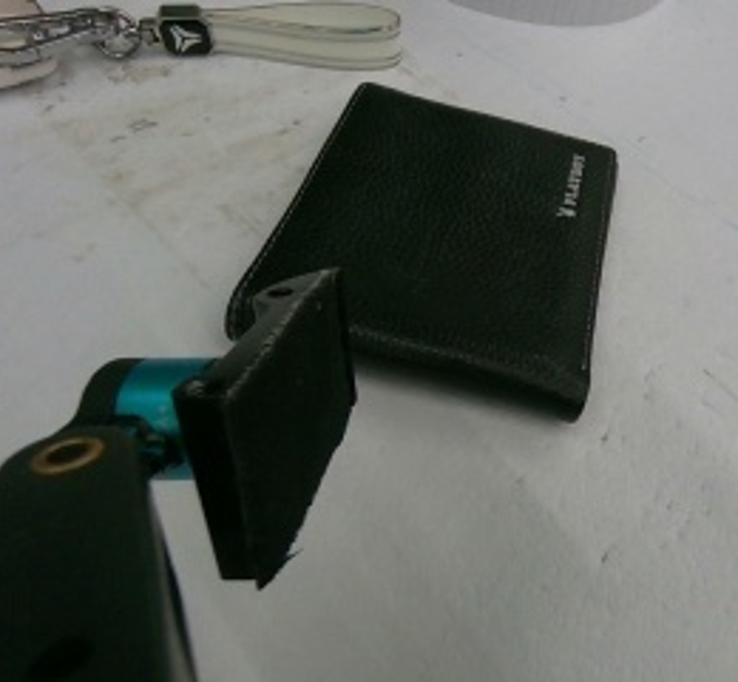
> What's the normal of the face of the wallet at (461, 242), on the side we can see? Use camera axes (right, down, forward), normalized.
(-0.02, -0.56, -0.83)
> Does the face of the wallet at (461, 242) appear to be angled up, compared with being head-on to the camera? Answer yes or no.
yes
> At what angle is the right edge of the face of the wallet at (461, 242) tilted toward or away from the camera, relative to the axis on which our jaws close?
10 degrees away
